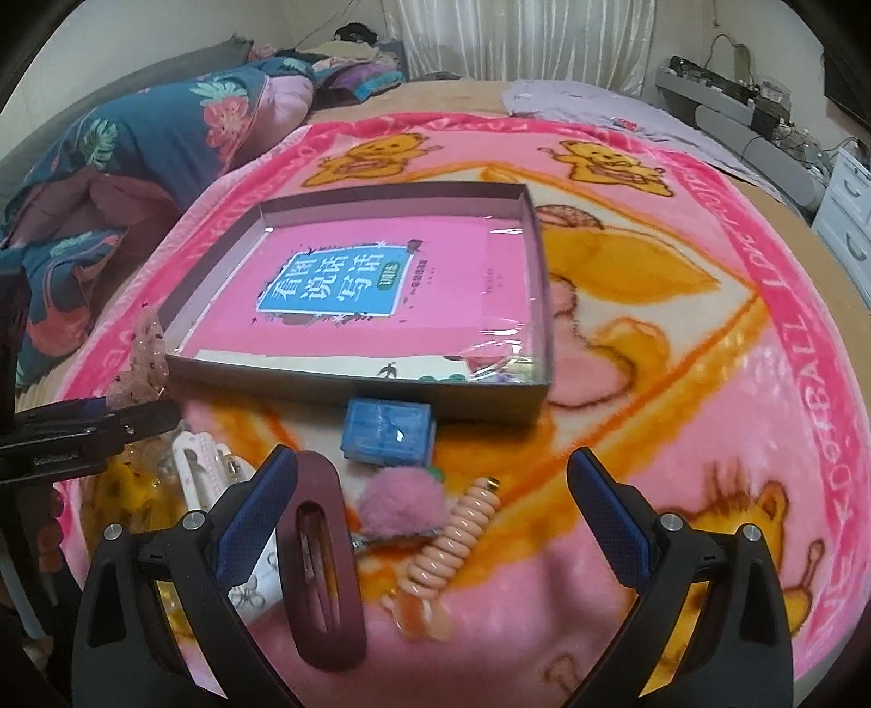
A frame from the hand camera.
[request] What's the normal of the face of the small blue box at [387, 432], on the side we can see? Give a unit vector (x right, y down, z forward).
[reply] x=-0.13, y=-0.47, z=-0.87
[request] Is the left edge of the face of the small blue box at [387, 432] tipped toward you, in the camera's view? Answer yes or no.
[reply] No
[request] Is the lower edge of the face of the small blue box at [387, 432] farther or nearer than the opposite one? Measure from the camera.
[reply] Nearer
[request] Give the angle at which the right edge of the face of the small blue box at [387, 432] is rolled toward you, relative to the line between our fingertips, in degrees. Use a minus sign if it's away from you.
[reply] 8
